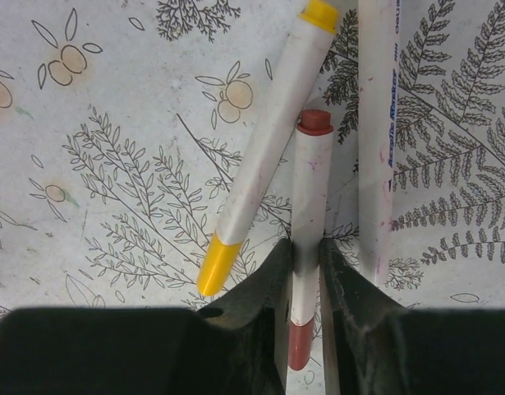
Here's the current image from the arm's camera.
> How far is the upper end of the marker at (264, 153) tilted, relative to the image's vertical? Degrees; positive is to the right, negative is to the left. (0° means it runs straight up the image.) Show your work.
Ends: upper (327, 3); lower (204, 295)
Result: 23
